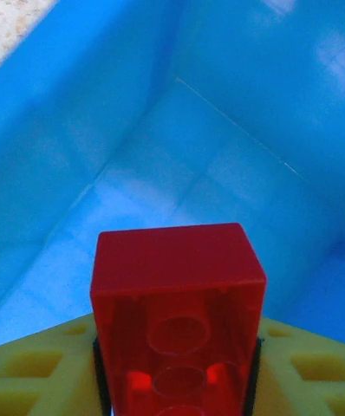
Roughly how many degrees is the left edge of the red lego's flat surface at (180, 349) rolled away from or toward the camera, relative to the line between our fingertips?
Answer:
Toward the camera by 5 degrees
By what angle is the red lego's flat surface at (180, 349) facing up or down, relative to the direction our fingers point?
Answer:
0 degrees
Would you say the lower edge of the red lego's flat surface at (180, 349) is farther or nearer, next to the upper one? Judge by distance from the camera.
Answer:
Farther
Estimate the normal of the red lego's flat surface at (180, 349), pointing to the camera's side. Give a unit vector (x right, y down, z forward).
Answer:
x=0.07, y=0.45, z=-0.89
